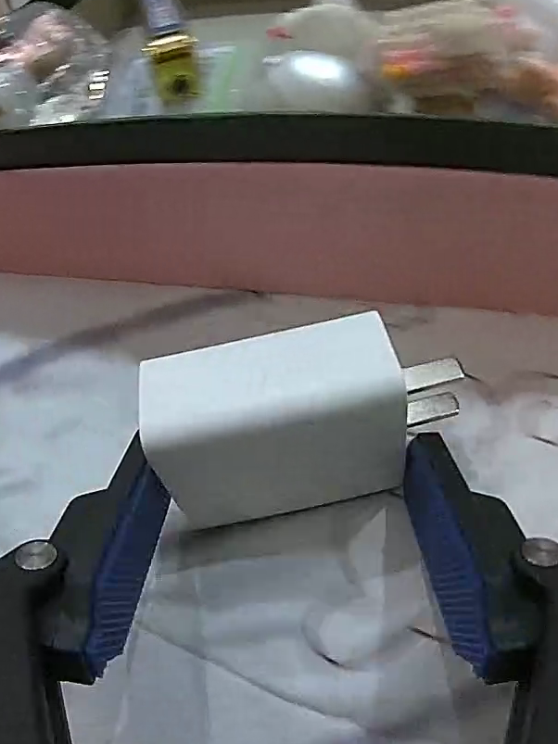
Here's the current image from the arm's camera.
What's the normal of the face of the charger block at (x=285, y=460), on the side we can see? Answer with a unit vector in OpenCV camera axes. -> (0.15, 0.73, -0.67)
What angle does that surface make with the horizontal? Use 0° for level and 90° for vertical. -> 83 degrees
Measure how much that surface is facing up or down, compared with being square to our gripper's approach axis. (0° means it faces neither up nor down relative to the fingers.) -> down by 26 degrees
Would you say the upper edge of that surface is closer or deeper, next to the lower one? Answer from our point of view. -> closer
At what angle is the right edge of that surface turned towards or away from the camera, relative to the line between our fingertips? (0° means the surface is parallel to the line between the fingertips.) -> away by 9 degrees
